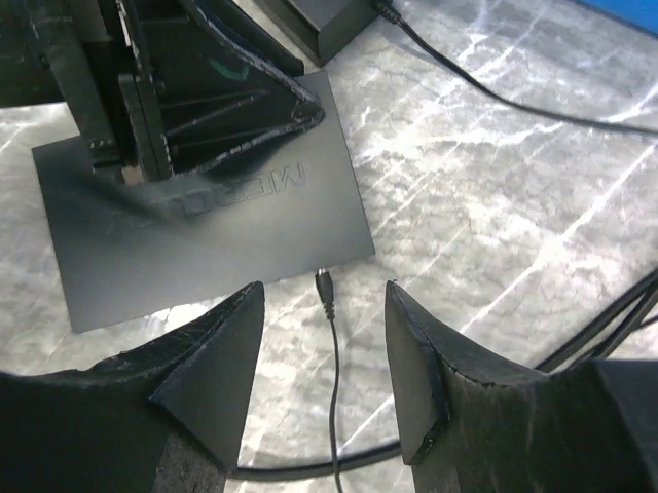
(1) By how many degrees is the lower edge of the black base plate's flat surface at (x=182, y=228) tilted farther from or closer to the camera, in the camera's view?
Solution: 3 degrees closer to the camera
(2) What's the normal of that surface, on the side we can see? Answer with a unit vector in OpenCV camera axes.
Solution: x=-0.01, y=0.00, z=-1.00
